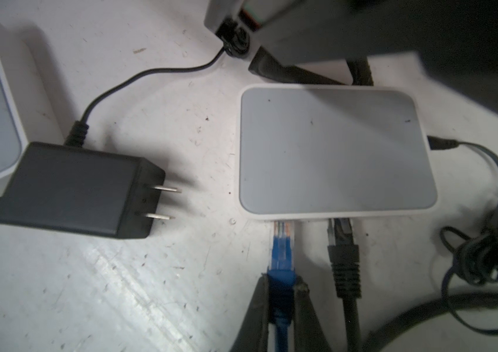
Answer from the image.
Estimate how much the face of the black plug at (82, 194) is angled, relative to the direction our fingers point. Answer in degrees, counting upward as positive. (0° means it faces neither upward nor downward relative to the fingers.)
41
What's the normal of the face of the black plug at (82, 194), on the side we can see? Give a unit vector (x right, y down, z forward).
x=-0.06, y=-0.24, z=-0.97
